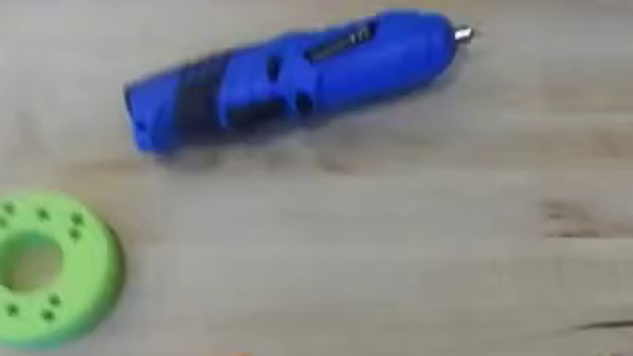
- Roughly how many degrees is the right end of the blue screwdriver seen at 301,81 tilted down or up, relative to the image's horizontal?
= 14° up.
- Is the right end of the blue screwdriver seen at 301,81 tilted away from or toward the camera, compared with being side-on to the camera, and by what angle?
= 5° away from the camera.
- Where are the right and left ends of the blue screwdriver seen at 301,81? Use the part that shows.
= 471,39 and 128,124
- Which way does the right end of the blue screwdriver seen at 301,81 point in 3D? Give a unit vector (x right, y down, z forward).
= (0.96, -0.27, 0.07)
